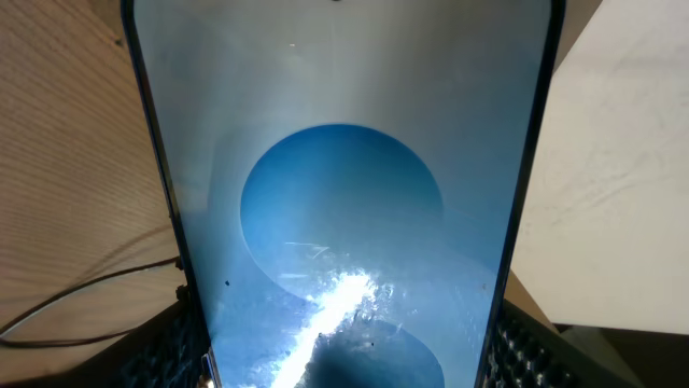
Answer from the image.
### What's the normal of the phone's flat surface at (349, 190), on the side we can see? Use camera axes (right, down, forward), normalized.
[-0.06, 0.37, -0.93]

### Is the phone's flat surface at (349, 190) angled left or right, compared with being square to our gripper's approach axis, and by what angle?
Left by 3°

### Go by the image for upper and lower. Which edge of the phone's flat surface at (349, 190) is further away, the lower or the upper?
Lower

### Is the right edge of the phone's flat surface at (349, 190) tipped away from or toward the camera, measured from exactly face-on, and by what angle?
Toward by 3°

